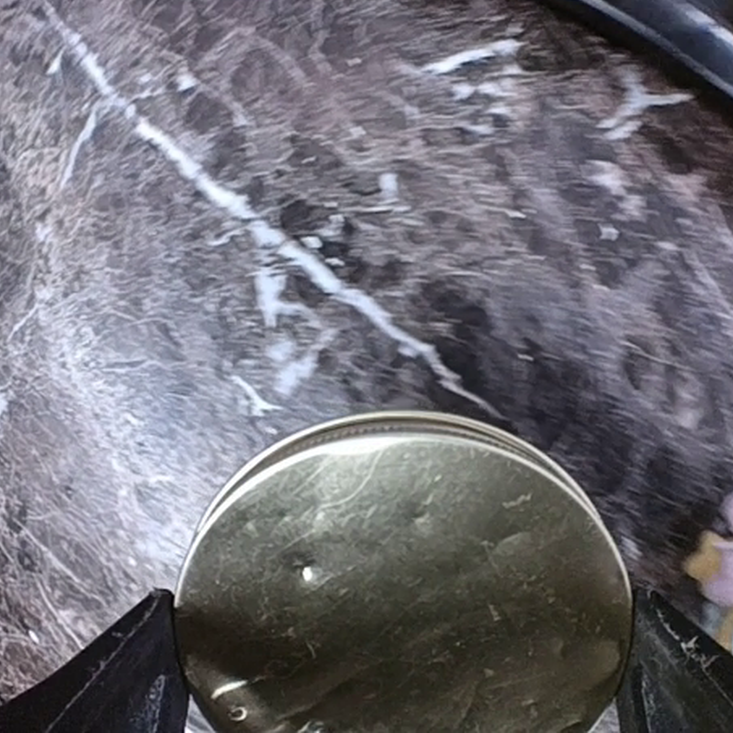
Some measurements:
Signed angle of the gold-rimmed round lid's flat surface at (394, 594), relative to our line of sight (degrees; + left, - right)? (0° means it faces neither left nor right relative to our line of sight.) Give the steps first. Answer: Normal (right, down, forward): (-0.07, 0.04, -1.00)
Result: 1
